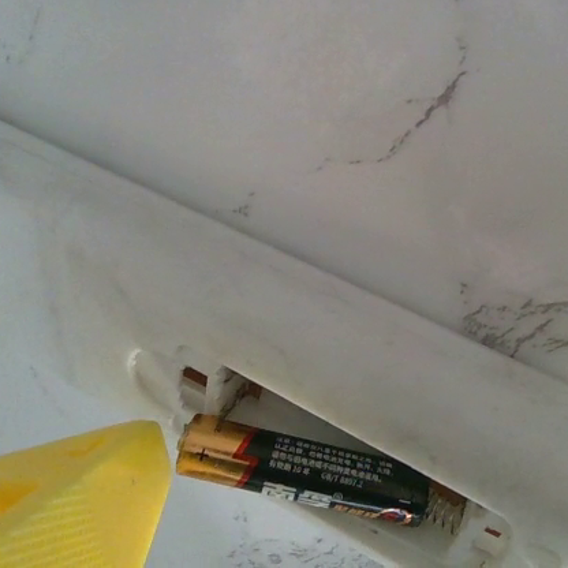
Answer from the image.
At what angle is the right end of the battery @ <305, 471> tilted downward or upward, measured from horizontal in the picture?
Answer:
14° down
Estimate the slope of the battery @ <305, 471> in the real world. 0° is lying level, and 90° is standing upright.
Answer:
12°
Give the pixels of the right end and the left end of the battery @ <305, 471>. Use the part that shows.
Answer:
<429, 501> and <179, 440>
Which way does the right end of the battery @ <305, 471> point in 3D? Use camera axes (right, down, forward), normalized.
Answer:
(0.95, 0.24, -0.18)
